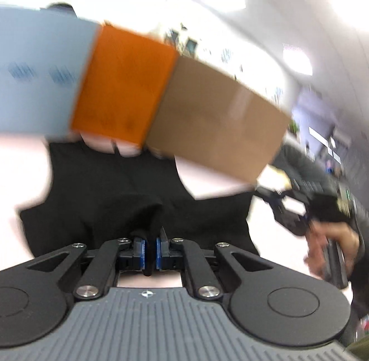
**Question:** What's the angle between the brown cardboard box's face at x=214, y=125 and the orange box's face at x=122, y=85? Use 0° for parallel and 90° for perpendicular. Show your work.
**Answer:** Normal (right, down, forward): (0.21, 0.53, -0.82)
Other normal: (0.26, 0.55, -0.80)
Result: 3°

